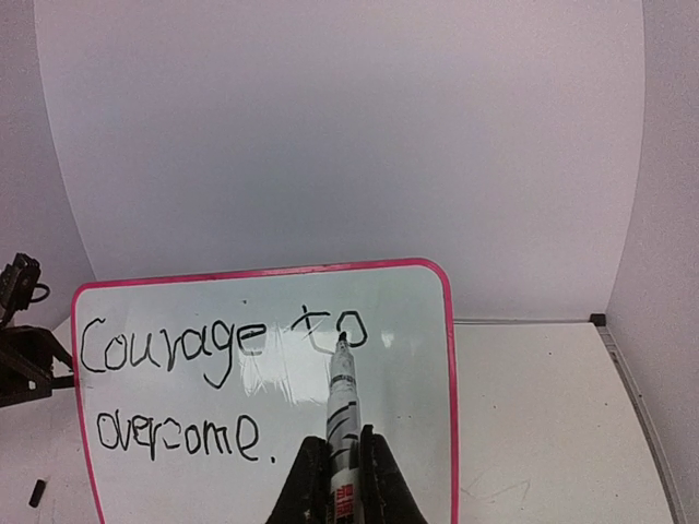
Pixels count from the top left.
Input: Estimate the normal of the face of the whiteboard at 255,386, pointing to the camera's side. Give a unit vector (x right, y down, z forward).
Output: [0.02, -0.11, -0.99]
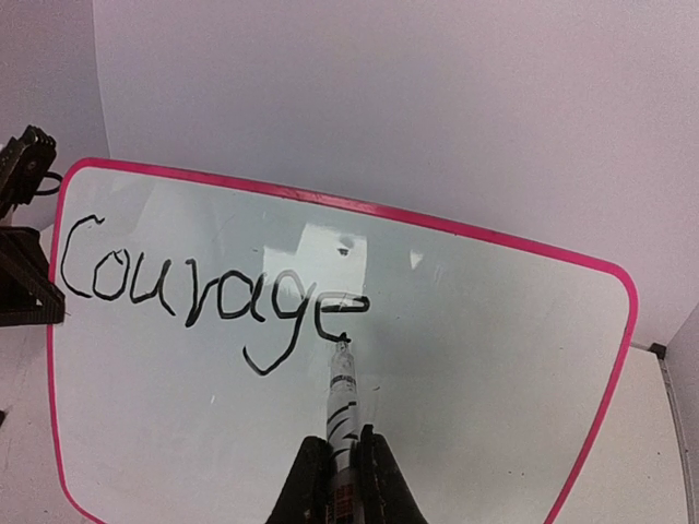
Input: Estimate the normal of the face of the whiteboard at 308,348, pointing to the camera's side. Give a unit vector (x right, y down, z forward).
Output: [-0.06, 0.04, -1.00]
